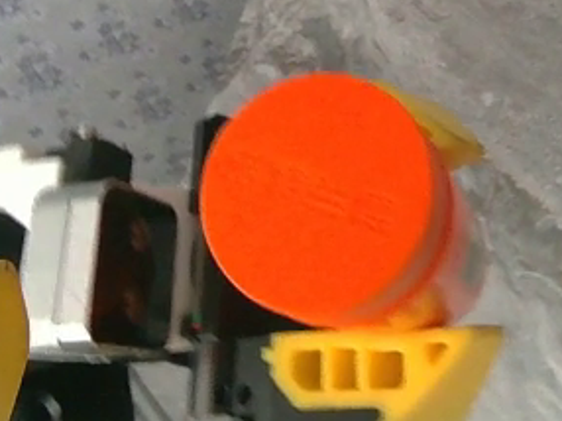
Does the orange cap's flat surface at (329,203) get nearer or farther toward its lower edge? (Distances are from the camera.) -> Nearer
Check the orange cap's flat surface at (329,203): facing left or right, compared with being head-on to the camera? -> Left
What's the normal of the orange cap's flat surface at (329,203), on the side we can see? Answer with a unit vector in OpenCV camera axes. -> (-0.29, -0.14, -0.95)
